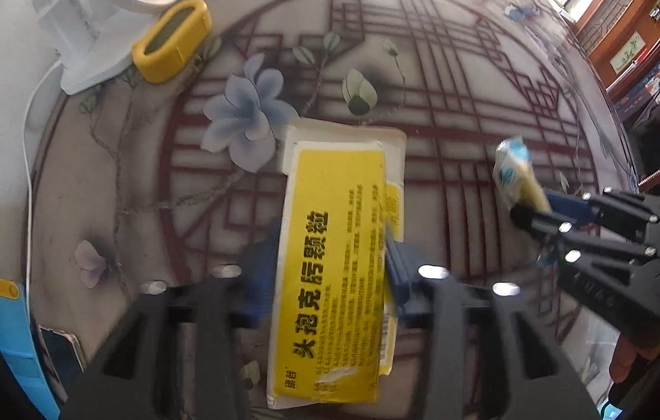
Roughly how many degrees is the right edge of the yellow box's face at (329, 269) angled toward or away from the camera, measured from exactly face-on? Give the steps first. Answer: Normal (right, down, forward): x=-0.05, y=-0.23, z=-0.97
Result: toward by 3 deg
